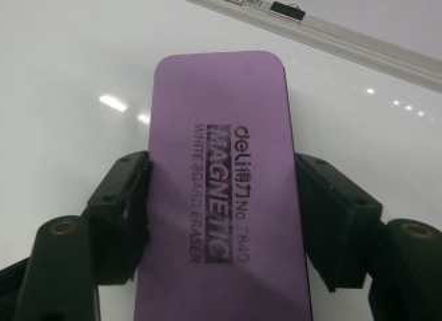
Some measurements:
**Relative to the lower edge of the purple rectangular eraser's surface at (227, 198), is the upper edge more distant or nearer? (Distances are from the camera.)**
More distant

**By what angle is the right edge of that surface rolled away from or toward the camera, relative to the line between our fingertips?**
6 degrees toward

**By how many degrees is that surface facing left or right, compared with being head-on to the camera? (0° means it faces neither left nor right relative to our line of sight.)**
1 degree right

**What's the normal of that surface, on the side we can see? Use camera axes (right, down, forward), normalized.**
(-0.01, -0.31, -0.95)

